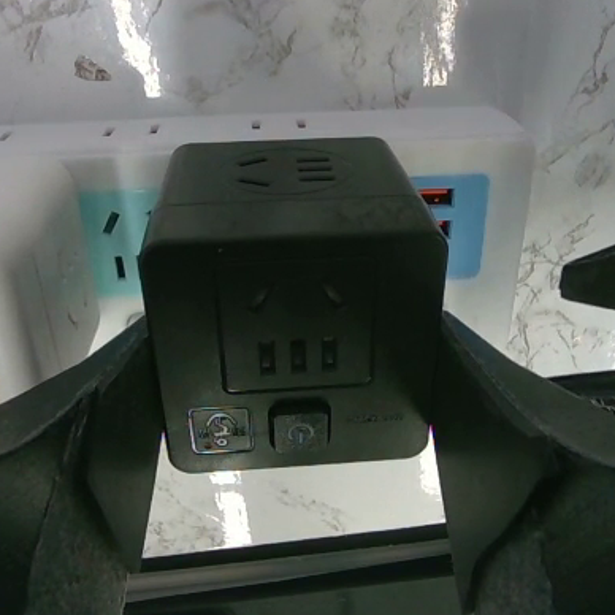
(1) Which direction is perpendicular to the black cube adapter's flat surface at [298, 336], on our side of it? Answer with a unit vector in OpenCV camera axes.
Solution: x=0.08, y=0.51, z=-0.85
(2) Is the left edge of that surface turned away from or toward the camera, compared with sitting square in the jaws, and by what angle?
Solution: 5° toward
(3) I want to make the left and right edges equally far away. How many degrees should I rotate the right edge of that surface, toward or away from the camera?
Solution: Turn it 5° toward the camera
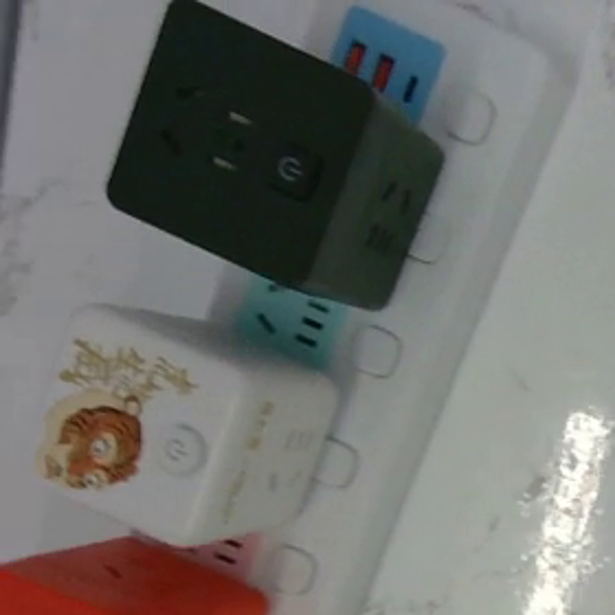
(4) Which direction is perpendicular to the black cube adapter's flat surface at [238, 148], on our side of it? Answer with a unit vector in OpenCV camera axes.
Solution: x=-0.41, y=-0.10, z=-0.90
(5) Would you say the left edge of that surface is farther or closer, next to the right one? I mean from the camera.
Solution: Farther
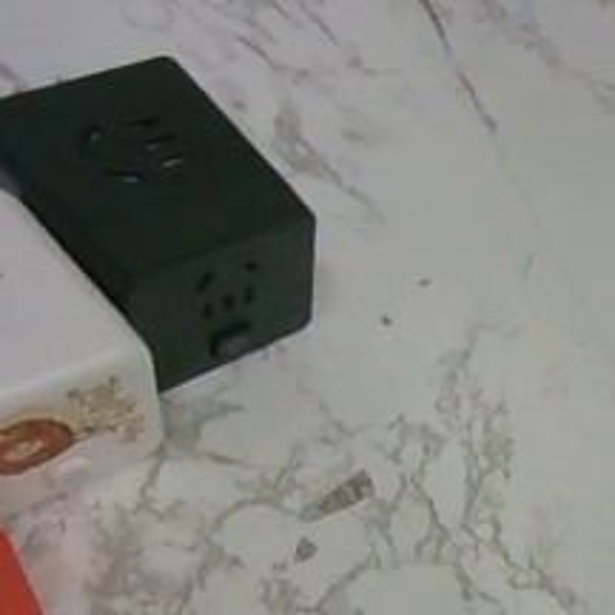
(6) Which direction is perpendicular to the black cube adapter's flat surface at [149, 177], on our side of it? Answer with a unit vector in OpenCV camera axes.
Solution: x=0.08, y=-0.59, z=-0.80
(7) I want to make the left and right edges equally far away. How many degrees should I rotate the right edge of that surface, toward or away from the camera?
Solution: Turn it 1° toward the camera
